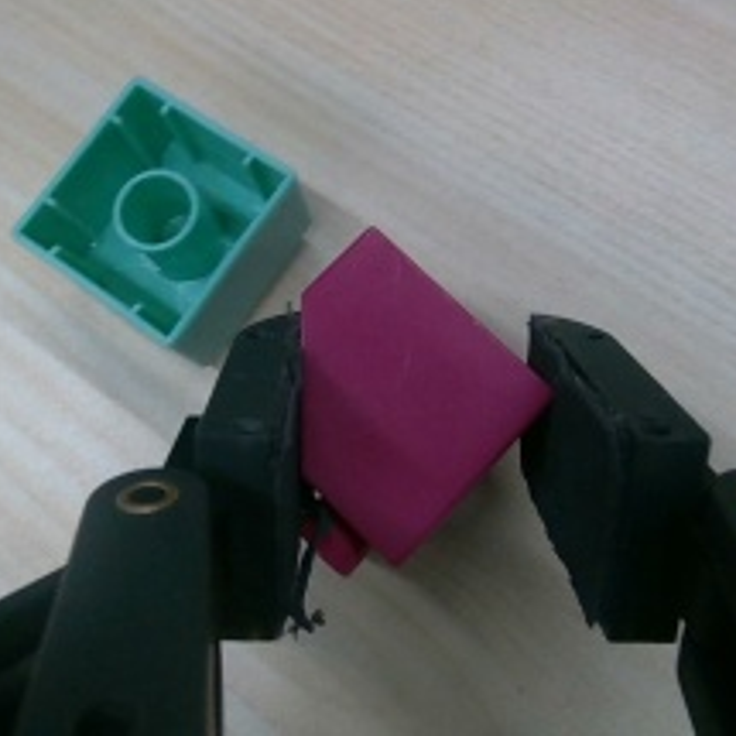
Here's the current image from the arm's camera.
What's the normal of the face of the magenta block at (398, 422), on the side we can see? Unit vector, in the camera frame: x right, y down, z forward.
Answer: x=-0.09, y=-0.20, z=-0.98
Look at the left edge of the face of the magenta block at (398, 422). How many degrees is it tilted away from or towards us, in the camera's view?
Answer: 3 deg away.
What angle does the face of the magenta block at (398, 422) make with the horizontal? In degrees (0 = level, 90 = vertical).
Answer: 2 deg.
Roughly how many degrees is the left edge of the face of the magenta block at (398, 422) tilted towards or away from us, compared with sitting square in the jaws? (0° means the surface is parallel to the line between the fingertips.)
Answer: 7 deg away.
